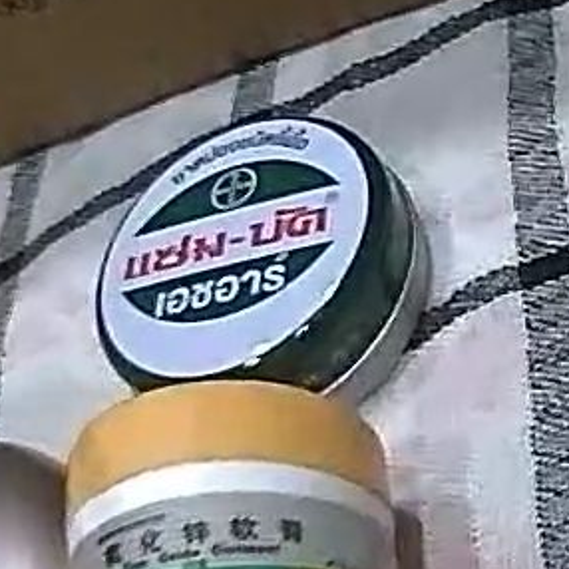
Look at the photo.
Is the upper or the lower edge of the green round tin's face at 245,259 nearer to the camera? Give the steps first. Normal (right, down, forward): [-0.45, -0.54, -0.72]
Result: Lower
